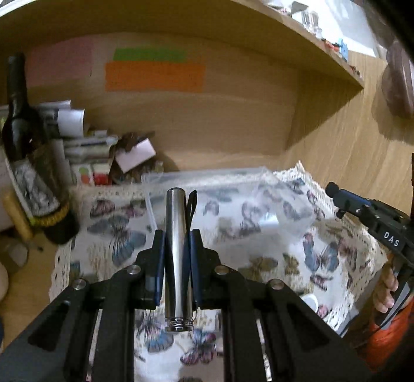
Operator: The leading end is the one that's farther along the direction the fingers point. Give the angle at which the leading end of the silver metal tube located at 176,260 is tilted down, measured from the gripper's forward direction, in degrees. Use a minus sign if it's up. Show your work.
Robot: Ends: upper 174,188; lower 179,331
Axis, lower to upper (right, down, forward): x=-0.14, y=-0.75, z=0.65
Fingers: x=-0.16, y=-0.27, z=0.95
Result: -33
